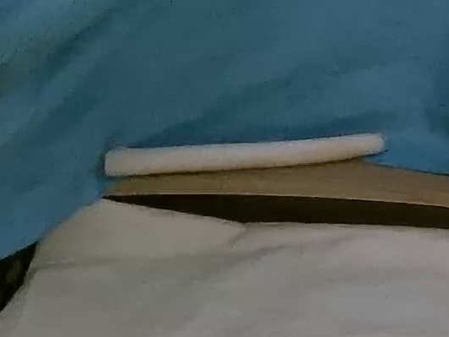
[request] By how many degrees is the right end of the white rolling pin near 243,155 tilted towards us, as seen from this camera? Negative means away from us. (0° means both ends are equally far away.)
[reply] -19
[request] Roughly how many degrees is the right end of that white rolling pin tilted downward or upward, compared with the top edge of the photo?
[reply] Upward by 4°.
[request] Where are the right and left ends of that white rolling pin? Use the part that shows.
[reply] 384,149 and 104,170
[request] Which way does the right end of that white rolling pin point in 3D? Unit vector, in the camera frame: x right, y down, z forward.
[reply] [0.96, -0.06, 0.29]
